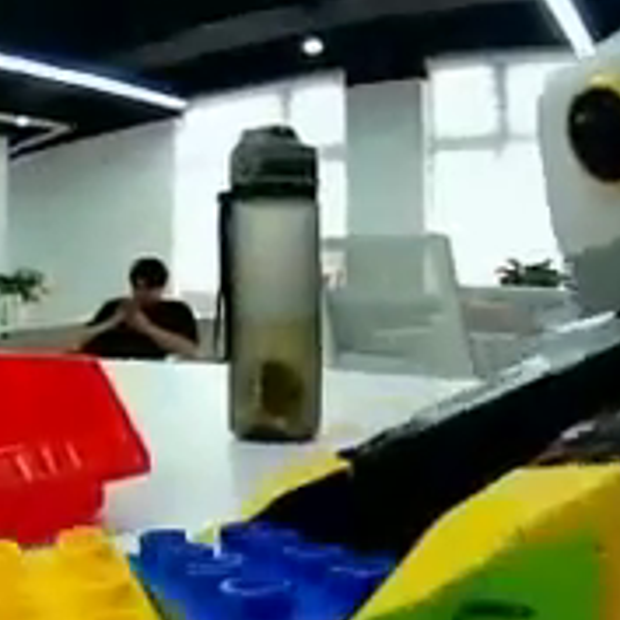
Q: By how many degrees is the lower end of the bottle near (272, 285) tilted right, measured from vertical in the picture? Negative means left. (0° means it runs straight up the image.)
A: 1
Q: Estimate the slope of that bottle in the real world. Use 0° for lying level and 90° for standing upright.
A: 90°.
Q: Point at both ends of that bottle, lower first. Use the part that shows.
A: (275, 443) and (269, 127)
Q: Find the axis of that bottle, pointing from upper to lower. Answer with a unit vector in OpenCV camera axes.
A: [0.01, 1.00, 0.02]
